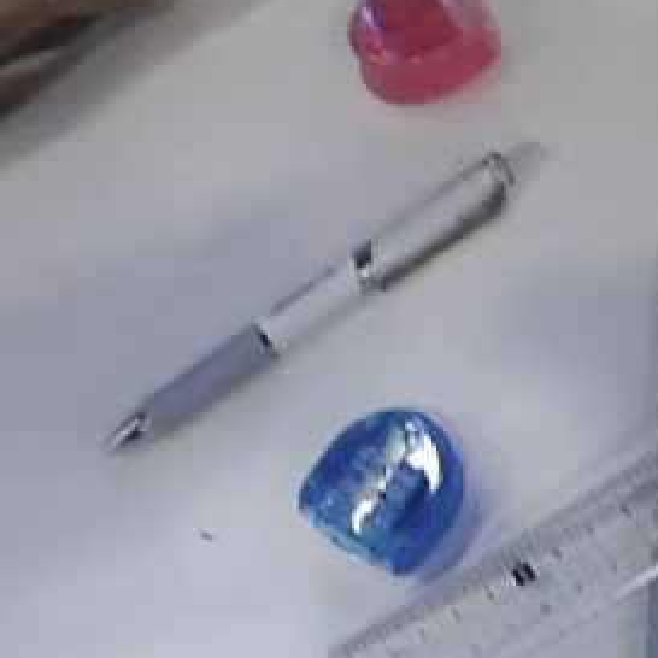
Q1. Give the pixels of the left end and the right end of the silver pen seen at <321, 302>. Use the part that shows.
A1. <104, 448> and <542, 152>

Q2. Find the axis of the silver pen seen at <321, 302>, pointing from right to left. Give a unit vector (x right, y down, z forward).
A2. (-0.83, 0.56, -0.07)

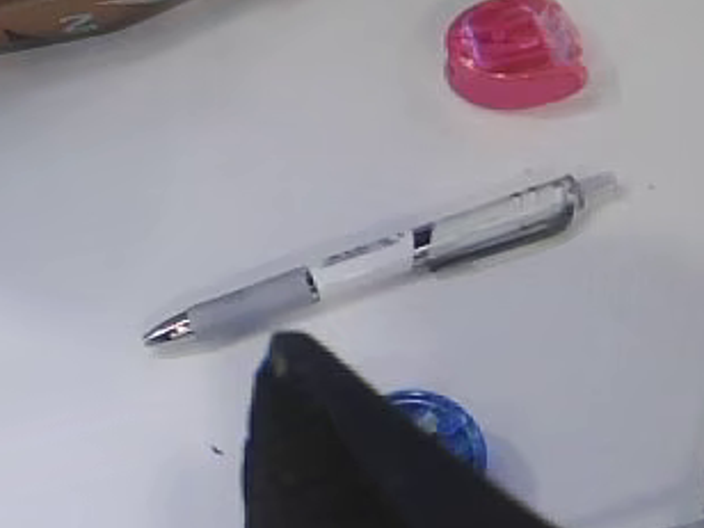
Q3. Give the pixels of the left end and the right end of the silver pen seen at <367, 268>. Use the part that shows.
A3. <145, 342> and <617, 185>

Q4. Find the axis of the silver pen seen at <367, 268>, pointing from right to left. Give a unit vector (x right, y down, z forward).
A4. (-0.93, 0.34, -0.14)

